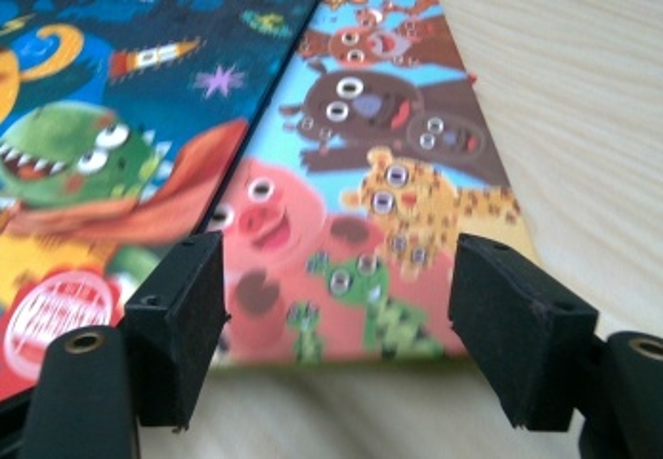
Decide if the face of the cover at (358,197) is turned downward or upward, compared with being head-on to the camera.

Up

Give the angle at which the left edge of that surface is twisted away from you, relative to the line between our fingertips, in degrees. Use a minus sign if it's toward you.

4

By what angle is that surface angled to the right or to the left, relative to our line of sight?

Right by 5°

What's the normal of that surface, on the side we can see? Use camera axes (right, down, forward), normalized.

[0.01, -0.53, -0.85]

